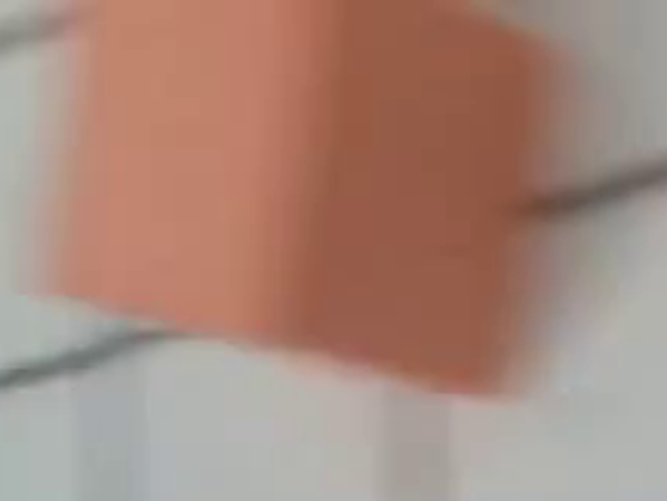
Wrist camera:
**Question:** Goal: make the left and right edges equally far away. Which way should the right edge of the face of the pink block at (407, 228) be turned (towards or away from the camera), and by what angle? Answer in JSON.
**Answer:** {"turn": "towards", "degrees": 44}

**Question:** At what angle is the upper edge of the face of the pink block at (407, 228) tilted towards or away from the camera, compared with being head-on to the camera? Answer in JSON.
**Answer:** {"direction": "towards", "degrees": 10}

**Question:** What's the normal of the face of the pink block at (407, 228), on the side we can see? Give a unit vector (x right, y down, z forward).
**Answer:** (0.67, 0.13, -0.73)

